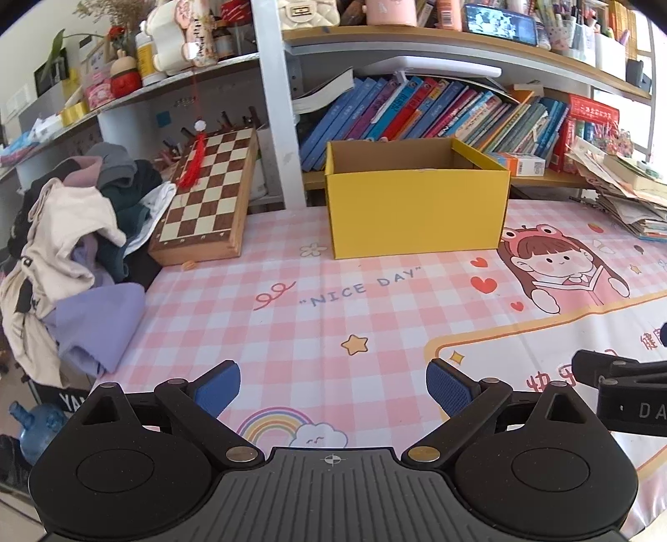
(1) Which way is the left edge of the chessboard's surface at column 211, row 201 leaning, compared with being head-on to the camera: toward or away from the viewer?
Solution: Away.
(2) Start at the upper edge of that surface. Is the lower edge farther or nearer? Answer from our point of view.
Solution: Nearer.
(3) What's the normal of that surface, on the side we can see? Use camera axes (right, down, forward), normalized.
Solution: x=-0.08, y=-0.49, z=-0.87
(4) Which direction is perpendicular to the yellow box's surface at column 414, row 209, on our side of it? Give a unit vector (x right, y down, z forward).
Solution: x=0.01, y=0.59, z=-0.80
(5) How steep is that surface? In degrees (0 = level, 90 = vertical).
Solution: 88°.
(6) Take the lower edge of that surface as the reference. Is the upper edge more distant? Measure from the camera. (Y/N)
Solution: N
